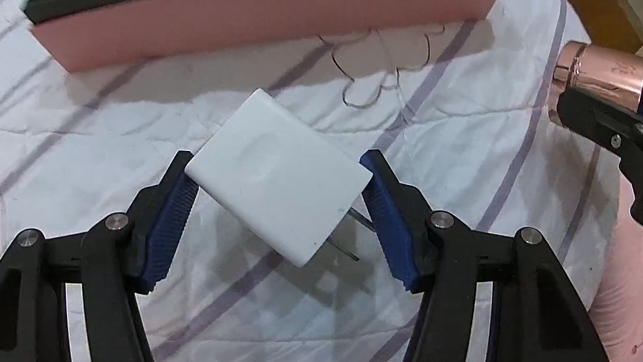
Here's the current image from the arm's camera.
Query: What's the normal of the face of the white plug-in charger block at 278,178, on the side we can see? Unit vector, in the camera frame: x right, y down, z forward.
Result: [0.12, -0.15, -0.98]
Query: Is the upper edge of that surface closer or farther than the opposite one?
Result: farther
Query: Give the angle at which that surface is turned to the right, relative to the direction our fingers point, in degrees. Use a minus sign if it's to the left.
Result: -2
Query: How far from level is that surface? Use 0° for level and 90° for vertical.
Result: 5 degrees
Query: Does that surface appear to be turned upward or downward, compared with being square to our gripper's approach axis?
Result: up
